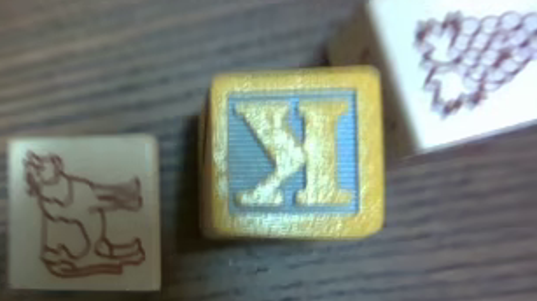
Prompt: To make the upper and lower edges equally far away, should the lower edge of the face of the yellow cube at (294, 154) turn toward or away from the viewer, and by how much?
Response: turn it away from the viewer by 8°

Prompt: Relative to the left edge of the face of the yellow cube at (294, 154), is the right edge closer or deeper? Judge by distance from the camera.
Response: deeper

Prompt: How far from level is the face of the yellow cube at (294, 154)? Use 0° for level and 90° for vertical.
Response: 1°

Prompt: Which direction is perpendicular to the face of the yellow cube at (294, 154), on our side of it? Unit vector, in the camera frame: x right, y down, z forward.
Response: x=0.18, y=-0.14, z=-0.97

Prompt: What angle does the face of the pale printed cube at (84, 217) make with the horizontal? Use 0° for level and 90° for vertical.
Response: 1°

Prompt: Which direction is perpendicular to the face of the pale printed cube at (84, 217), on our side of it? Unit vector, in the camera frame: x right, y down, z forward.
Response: x=0.17, y=-0.15, z=-0.97

